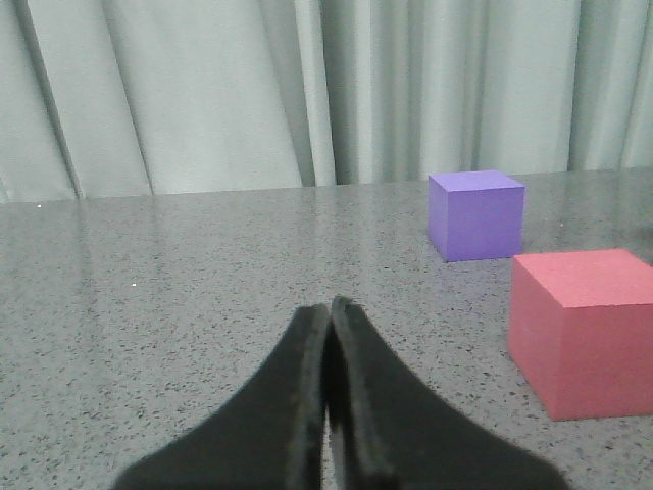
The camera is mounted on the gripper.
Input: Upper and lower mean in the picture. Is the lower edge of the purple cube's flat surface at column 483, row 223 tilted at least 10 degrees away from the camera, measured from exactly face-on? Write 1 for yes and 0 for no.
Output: 1
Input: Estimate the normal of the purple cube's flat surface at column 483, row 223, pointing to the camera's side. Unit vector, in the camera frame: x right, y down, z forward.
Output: x=0.05, y=0.37, z=-0.93
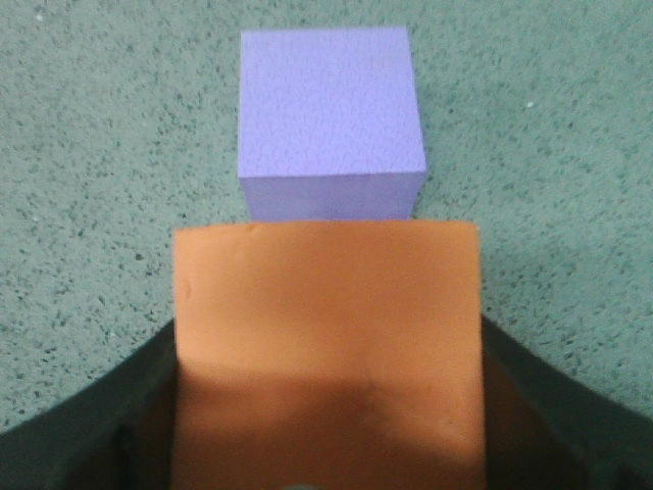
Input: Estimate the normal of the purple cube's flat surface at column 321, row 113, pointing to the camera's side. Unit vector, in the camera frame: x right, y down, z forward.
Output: x=-0.02, y=-0.37, z=-0.93
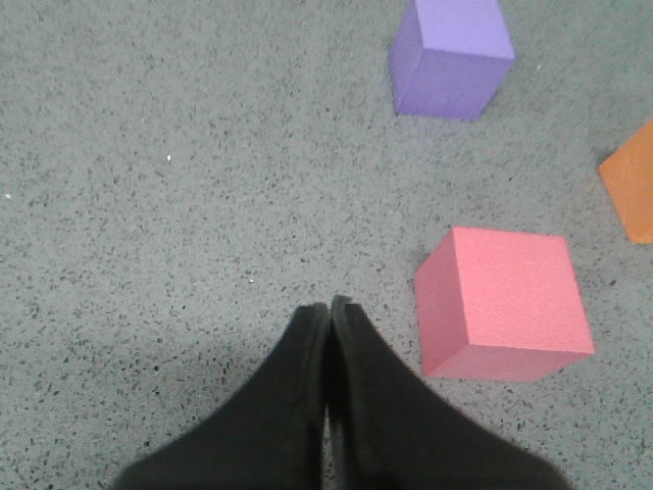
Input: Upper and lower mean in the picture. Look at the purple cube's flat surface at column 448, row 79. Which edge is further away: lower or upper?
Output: The lower edge
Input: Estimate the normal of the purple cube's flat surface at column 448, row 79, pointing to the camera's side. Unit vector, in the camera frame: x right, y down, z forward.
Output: x=0.02, y=0.89, z=-0.46
